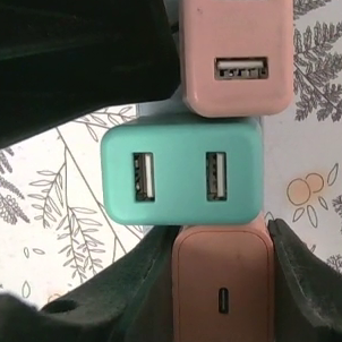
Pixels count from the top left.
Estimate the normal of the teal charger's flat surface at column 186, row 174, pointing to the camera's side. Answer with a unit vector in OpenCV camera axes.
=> (-0.16, 0.19, -0.97)
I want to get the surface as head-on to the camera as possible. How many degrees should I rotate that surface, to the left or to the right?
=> Turn it right by 8°
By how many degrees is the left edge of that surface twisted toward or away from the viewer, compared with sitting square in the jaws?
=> Away by 2°
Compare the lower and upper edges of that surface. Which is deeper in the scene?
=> Lower
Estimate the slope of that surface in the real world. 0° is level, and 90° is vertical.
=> 1°
